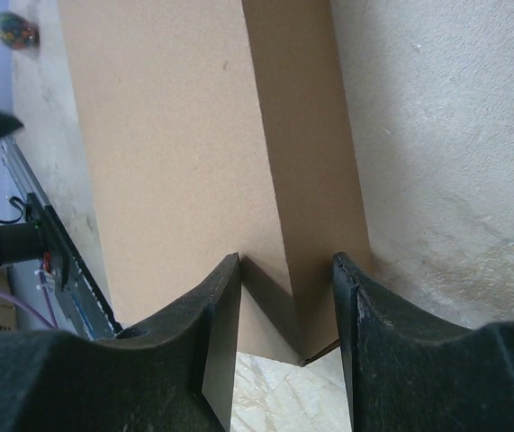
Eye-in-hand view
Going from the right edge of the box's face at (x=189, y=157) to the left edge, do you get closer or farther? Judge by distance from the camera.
farther

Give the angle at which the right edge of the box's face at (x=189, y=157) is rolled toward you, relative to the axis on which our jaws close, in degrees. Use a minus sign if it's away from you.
41

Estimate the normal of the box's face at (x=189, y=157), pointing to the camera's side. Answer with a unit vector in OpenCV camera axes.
(-0.73, 0.13, -0.67)

